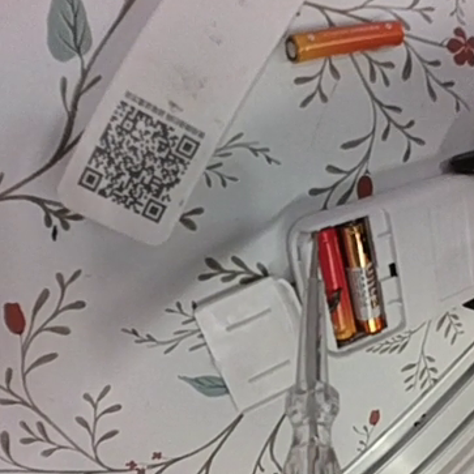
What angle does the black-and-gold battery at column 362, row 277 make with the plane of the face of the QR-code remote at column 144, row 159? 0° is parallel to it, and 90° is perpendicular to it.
3°.
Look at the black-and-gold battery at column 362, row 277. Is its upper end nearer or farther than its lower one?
Nearer.
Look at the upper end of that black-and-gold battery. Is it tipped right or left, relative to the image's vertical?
Left.
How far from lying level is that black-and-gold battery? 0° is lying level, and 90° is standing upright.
2°.
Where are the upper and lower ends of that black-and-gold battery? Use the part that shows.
column 353, row 221 and column 371, row 334
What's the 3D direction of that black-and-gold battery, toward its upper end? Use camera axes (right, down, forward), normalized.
x=-0.24, y=-0.95, z=-0.21
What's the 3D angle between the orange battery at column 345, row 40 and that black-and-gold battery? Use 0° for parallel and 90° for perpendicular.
87°.
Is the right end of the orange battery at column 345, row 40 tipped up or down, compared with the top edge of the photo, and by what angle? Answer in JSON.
{"direction": "up", "degrees": 8}
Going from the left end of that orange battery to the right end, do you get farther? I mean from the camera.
Yes.
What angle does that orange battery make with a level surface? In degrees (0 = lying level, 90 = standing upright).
0°.
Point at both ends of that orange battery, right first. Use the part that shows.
column 404, row 33 and column 286, row 50
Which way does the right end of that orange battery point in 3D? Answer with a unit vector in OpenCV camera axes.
x=0.93, y=-0.33, z=0.17
